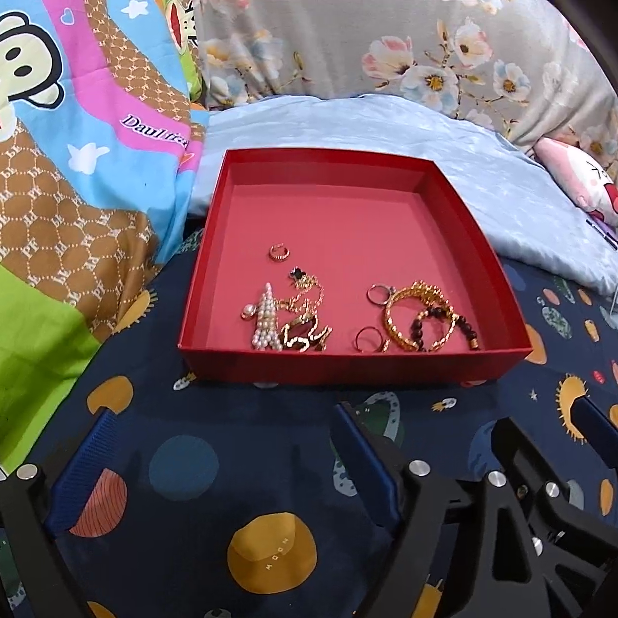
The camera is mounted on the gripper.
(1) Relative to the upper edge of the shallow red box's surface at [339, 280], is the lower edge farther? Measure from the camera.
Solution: nope
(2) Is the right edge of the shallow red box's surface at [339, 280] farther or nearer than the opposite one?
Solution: farther
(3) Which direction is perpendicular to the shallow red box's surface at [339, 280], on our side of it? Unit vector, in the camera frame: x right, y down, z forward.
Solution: (0.08, -0.58, -0.81)
